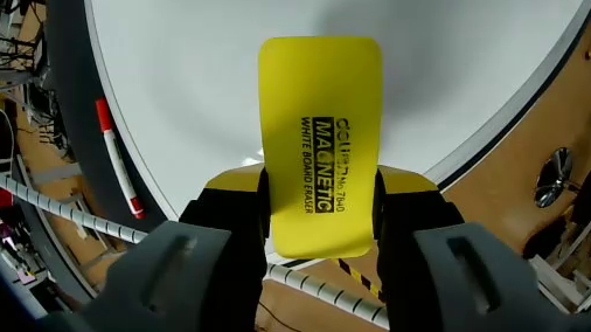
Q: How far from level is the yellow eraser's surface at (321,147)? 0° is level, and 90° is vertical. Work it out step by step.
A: Normal (right, down, forward): x=-0.10, y=0.39, z=-0.91
Up: x=-0.18, y=0.34, z=-0.92
Result: 6°.
